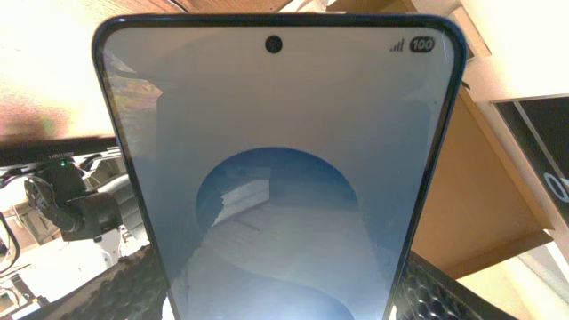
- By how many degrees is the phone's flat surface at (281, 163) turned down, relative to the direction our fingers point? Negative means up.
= 1
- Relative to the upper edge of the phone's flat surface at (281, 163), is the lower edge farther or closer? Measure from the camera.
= farther
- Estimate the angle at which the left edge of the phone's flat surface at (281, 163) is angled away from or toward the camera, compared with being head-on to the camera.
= 3° away from the camera
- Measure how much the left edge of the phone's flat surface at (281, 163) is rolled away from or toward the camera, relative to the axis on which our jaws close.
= 2° away from the camera
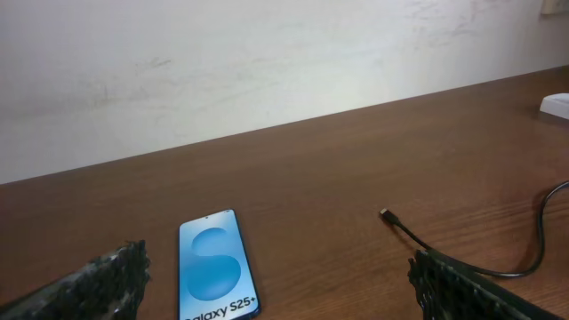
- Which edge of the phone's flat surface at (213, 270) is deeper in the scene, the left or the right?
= the left edge
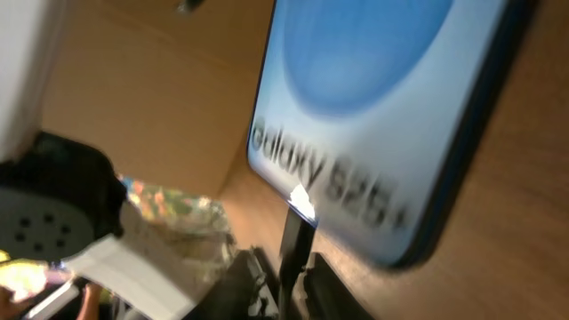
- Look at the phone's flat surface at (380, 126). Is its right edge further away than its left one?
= no
